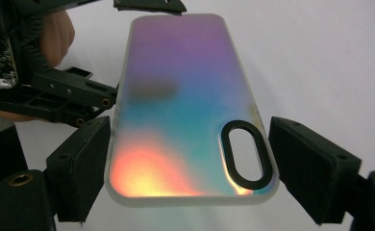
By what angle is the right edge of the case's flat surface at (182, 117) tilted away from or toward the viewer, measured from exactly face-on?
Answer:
4° away from the viewer
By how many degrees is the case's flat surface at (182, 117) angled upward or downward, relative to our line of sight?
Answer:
33° upward
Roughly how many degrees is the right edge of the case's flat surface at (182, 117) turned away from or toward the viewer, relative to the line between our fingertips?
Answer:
0°
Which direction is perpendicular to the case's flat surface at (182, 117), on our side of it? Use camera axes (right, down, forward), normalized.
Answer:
x=0.07, y=-0.55, z=-0.83
